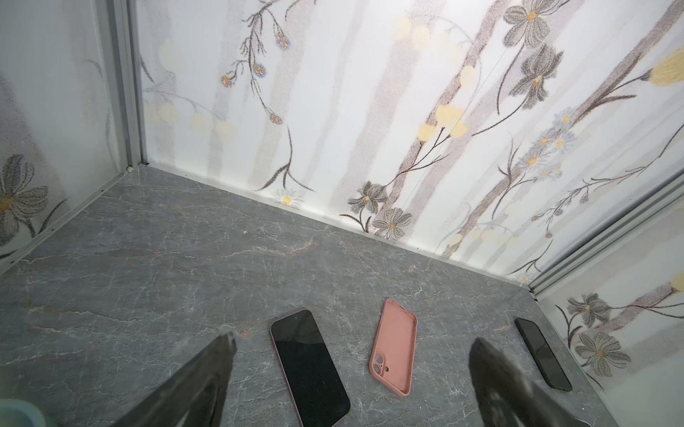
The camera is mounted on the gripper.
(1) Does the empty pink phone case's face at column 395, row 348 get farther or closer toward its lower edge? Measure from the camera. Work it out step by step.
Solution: Normal (right, down, forward): x=0.39, y=-0.71, z=-0.58
Result: closer
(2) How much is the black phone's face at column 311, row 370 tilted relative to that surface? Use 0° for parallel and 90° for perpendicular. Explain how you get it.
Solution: Normal (right, down, forward): x=0.39, y=-0.69, z=-0.61
Other normal: x=0.39, y=-0.71, z=-0.58
Result: 2°
